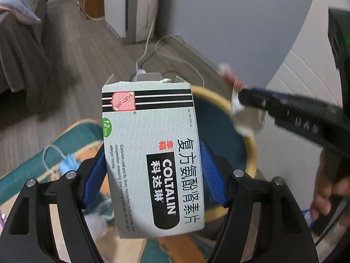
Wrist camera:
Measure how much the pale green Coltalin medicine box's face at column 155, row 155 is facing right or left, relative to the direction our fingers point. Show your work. Normal (right, down, forward): (0.24, -0.09, -0.97)
Fingers: (-0.13, -0.43, 0.89)
Result: 7 degrees right
